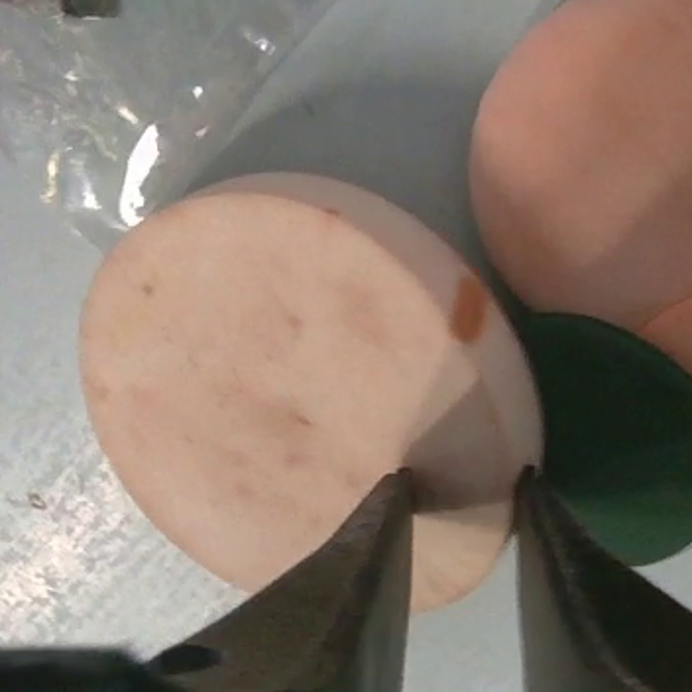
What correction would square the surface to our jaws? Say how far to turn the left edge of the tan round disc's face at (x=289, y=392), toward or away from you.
Turn it toward me by 19 deg
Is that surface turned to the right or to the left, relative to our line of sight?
Left
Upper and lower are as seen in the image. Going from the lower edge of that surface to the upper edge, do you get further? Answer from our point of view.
No
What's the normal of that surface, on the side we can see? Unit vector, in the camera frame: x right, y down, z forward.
[-0.44, 0.41, -0.80]
